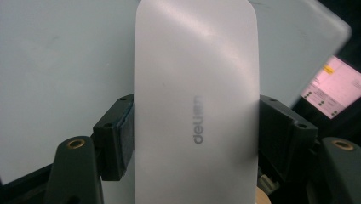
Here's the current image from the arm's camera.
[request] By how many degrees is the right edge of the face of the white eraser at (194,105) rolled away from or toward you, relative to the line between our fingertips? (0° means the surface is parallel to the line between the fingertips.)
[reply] 1 deg away
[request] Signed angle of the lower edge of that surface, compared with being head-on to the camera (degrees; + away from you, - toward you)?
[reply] 0
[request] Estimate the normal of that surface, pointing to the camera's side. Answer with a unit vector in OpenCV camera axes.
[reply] x=0.03, y=-0.01, z=-1.00
